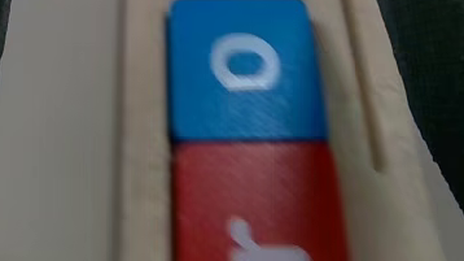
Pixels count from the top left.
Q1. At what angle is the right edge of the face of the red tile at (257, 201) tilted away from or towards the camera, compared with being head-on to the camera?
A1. 11 deg away from the camera

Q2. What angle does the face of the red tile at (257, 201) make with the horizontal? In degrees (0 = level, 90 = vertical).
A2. 1 deg

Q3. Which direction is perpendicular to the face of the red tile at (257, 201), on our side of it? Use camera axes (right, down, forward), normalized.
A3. (0.15, -0.19, -0.97)

